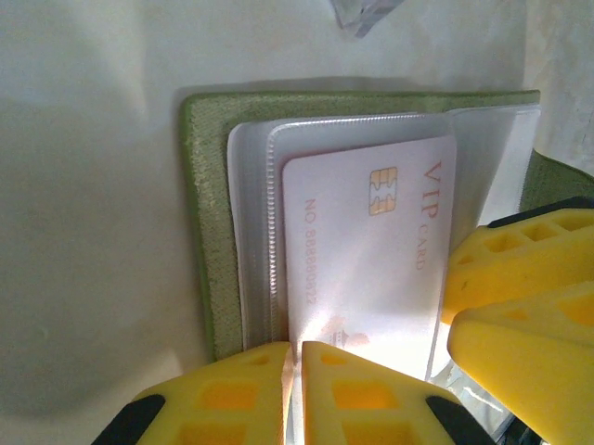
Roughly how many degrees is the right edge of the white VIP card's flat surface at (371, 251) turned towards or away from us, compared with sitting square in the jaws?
31 deg away from us
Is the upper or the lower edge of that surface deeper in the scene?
the lower edge
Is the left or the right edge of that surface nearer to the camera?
the left edge
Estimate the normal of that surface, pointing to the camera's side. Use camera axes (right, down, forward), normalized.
x=0.52, y=0.27, z=-0.81
